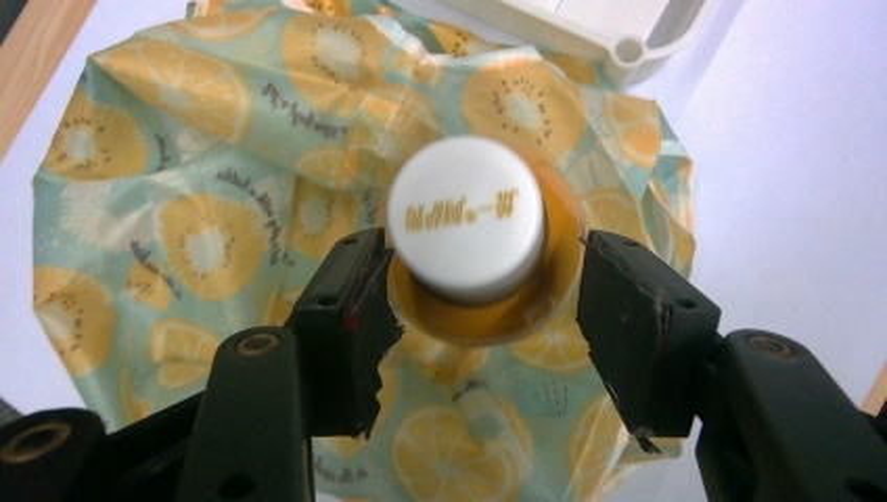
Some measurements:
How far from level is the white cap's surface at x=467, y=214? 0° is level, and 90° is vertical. 6 degrees.
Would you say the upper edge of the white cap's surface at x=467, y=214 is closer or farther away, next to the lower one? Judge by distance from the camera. Farther away.
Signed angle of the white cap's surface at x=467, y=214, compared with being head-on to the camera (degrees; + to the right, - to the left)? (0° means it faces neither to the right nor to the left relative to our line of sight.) -8
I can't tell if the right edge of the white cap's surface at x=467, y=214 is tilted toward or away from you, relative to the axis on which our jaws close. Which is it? Toward.
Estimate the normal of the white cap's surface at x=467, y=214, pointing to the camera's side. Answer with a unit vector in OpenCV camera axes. [-0.18, -0.16, -0.97]
